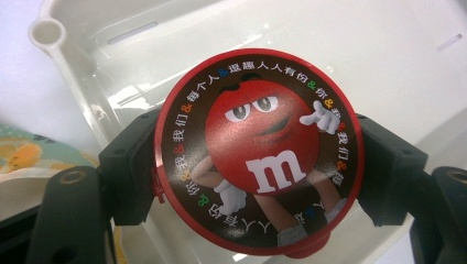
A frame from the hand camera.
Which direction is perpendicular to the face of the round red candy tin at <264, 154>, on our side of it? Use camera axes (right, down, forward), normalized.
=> (0.08, -0.26, -0.96)
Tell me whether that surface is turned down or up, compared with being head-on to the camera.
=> up
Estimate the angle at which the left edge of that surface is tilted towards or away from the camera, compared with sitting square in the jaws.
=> 4 degrees towards
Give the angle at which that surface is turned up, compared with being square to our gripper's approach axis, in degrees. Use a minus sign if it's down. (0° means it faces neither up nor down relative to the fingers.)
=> 33
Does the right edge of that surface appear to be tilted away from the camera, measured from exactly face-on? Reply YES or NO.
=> YES
